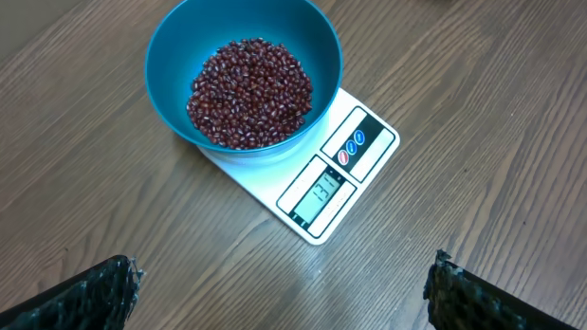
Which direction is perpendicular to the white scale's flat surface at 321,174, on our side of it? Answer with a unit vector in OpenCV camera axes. (0.10, -0.22, -0.97)
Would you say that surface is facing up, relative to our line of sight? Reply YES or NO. YES
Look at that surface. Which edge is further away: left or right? right
